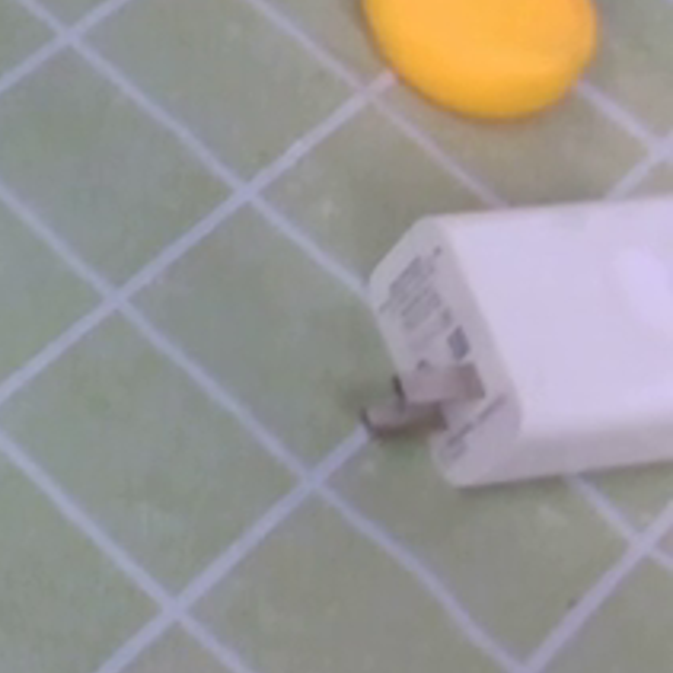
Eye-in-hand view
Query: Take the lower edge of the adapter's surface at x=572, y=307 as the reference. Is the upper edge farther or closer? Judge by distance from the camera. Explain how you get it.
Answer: Normal (right, down, forward): x=0.43, y=-0.47, z=-0.77
Result: farther
